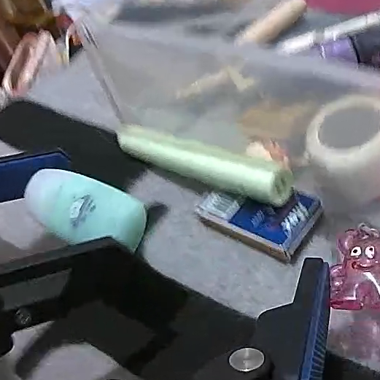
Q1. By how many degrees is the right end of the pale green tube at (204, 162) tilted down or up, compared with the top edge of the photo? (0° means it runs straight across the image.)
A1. 19° down

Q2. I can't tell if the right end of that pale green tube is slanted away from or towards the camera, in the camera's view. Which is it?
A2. towards the camera

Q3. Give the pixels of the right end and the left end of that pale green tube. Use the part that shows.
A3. (292, 191) and (117, 132)

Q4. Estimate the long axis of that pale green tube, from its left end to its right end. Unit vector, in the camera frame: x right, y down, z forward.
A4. x=0.65, y=0.26, z=-0.71

